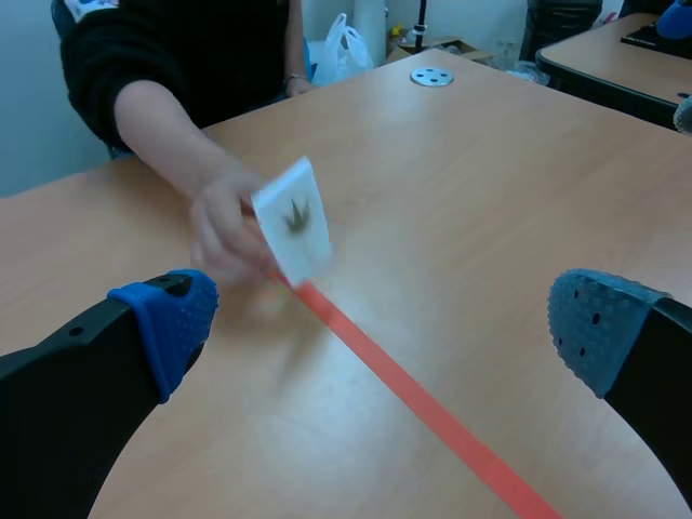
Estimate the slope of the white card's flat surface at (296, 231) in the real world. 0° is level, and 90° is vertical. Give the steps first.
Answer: Normal (right, down, forward): [0.85, 0.23, -0.47]
Up: [-0.01, -0.71, -0.70]
Result: 81 degrees.
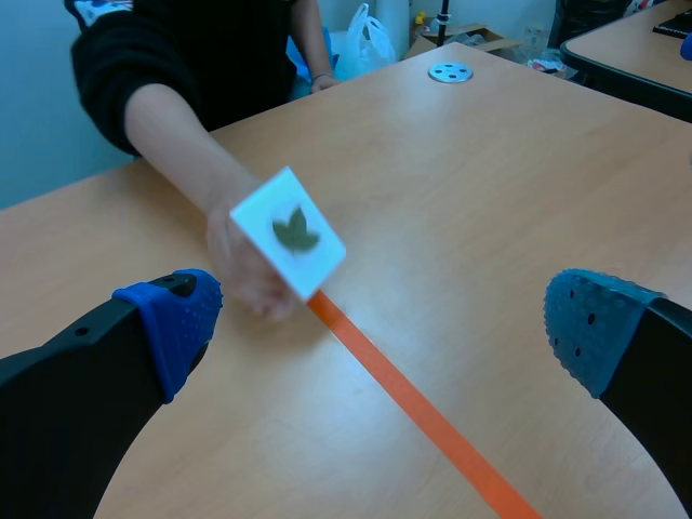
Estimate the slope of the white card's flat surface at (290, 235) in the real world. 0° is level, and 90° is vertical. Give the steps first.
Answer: Normal (right, down, forward): [0.67, -0.03, -0.74]
Up: [-0.04, -0.70, -0.72]
Result: 58 degrees.
